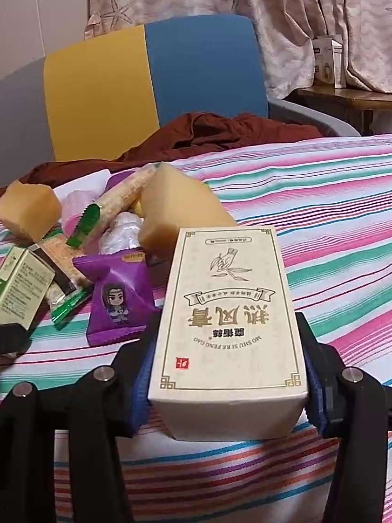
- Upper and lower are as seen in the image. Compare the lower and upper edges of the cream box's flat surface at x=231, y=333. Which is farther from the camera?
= upper
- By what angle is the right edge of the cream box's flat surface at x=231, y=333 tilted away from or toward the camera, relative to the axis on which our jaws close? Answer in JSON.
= {"direction": "toward", "degrees": 2}
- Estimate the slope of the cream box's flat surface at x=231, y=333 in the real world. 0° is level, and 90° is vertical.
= 4°
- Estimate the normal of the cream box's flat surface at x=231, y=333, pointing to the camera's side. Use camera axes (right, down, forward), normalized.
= [-0.10, -0.75, -0.65]
